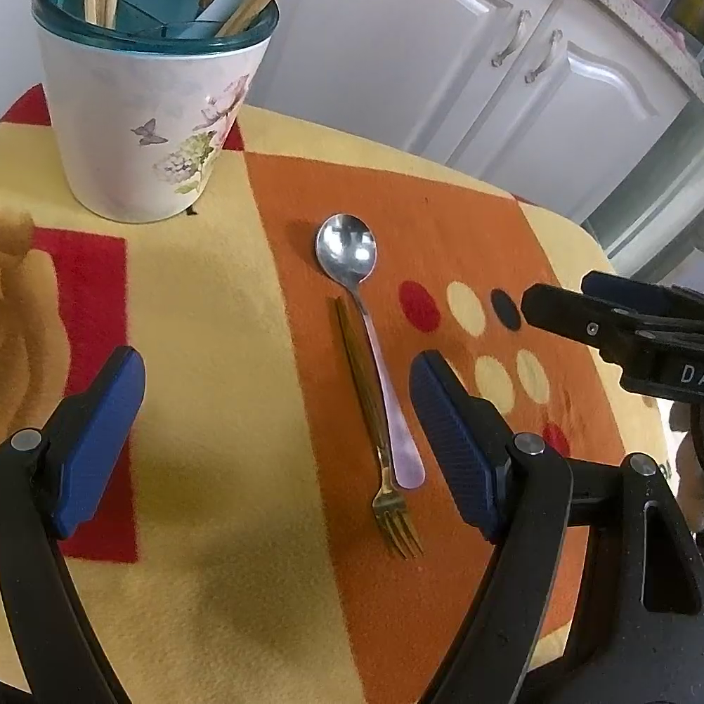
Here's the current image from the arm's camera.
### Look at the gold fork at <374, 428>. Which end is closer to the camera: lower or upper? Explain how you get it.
Ends: upper <340, 296>; lower <404, 560>
Axis, lower to upper (right, down, forward): [-0.24, -0.91, 0.33]
Result: The lower end.

